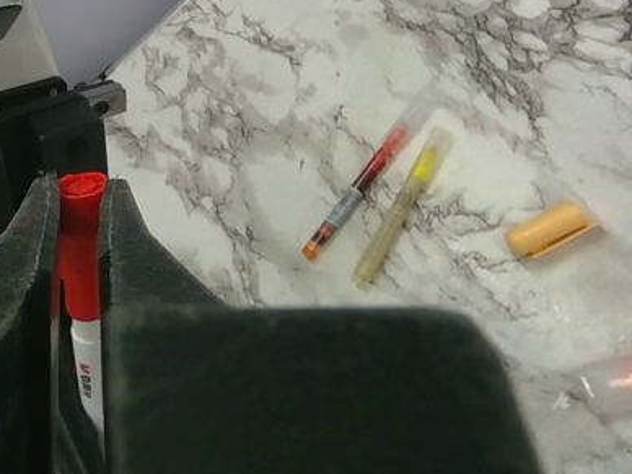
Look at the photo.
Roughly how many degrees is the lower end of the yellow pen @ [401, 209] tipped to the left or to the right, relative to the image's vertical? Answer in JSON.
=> {"direction": "left", "degrees": 30}
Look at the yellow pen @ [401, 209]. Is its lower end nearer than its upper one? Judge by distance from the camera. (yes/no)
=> Yes
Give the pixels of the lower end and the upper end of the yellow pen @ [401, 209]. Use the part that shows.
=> [357, 285] and [445, 131]
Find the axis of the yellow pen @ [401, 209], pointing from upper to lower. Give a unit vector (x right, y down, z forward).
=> [-0.50, 0.84, -0.18]
